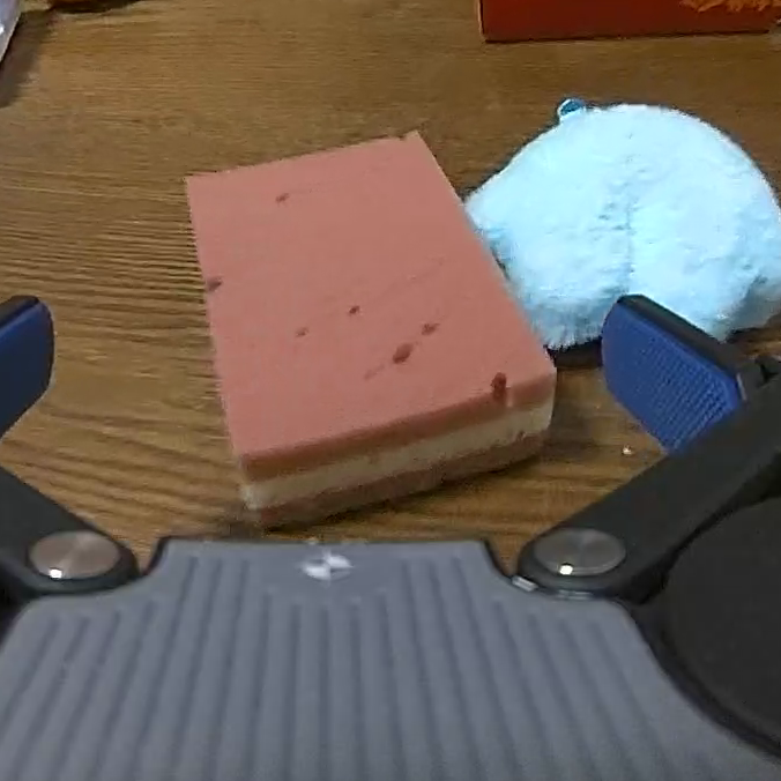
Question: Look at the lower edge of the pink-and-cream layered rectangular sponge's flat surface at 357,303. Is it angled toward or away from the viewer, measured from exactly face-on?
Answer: Toward.

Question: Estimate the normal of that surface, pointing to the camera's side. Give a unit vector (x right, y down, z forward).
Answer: x=-0.05, y=-0.62, z=-0.78

